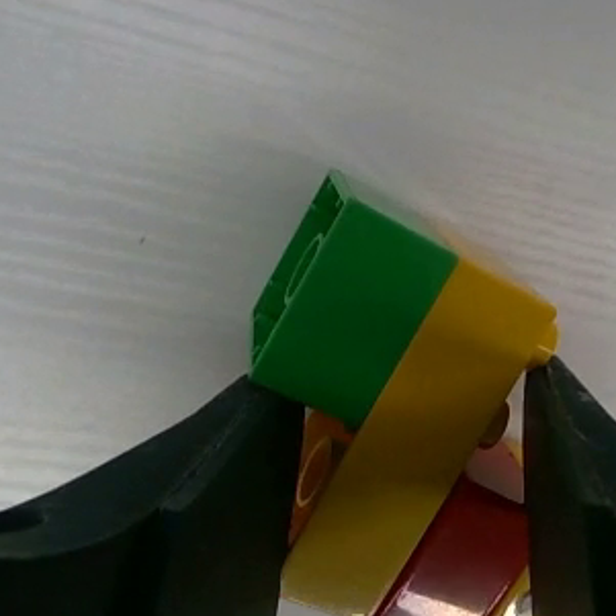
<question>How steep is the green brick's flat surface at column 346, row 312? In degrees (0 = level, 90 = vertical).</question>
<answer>5 degrees.</answer>
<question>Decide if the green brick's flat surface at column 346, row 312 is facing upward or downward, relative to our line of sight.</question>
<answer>Downward.</answer>
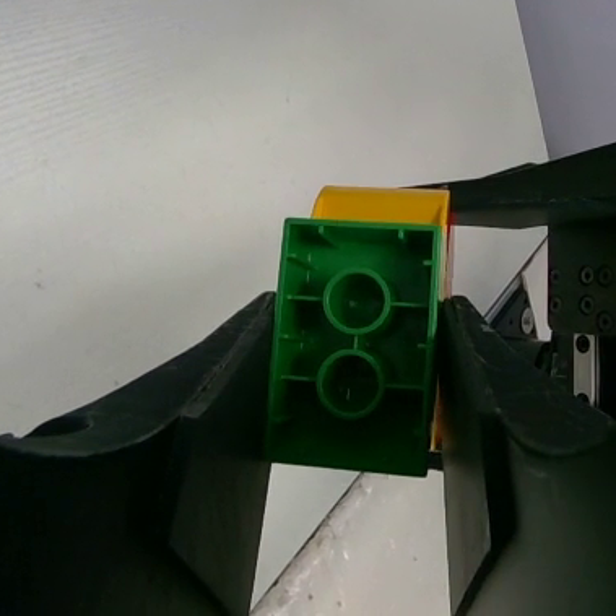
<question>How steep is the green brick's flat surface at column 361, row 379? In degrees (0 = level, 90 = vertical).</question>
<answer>54 degrees.</answer>
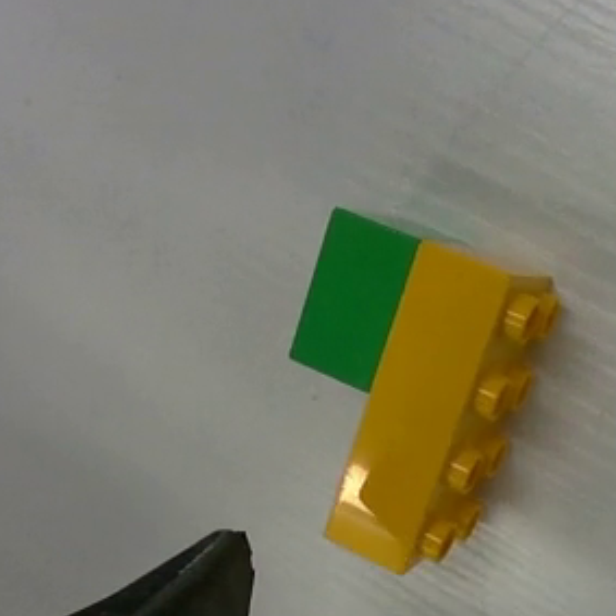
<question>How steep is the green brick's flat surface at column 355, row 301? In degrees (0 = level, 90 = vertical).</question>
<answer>1 degree.</answer>
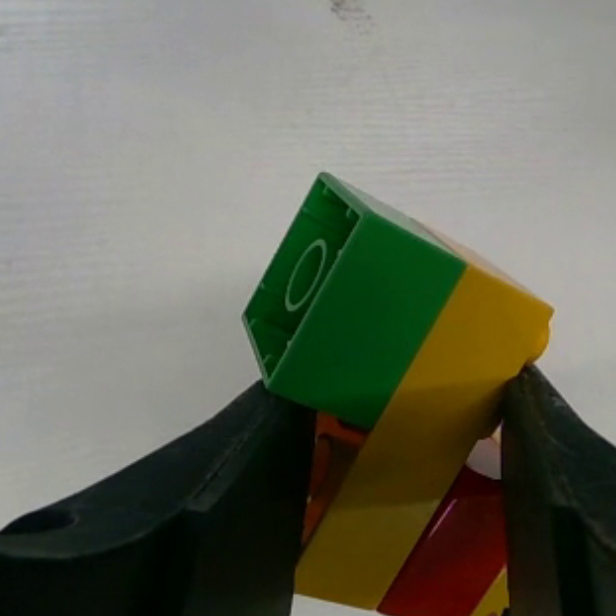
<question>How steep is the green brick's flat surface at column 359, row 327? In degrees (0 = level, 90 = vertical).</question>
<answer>11 degrees.</answer>
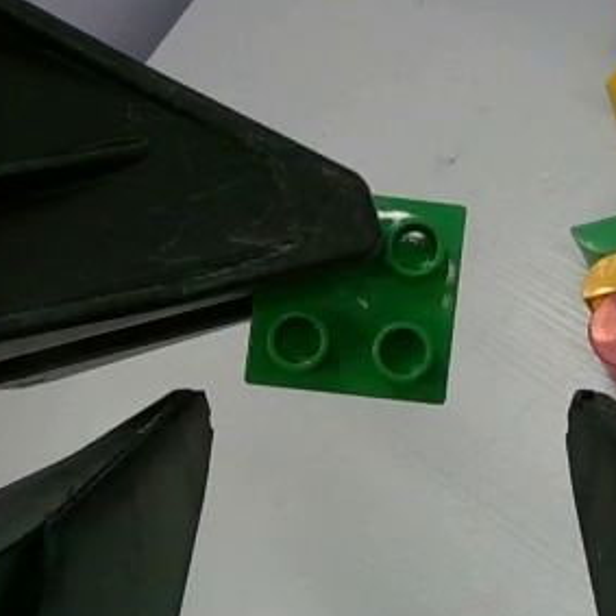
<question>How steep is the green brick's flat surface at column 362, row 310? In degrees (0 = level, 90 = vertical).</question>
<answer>38 degrees.</answer>
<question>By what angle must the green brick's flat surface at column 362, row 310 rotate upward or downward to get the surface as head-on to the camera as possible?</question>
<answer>Turn it 2 degrees upward.</answer>
